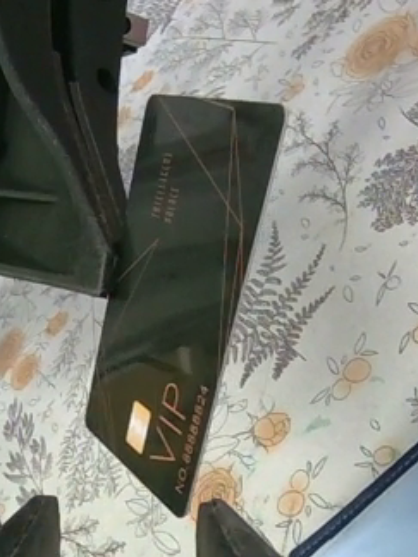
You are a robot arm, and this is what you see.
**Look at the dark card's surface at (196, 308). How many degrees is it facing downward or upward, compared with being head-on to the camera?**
up by 9°

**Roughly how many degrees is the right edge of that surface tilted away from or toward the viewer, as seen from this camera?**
toward by 53°

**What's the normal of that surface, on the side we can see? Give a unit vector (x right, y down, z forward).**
(-0.78, -0.12, -0.61)

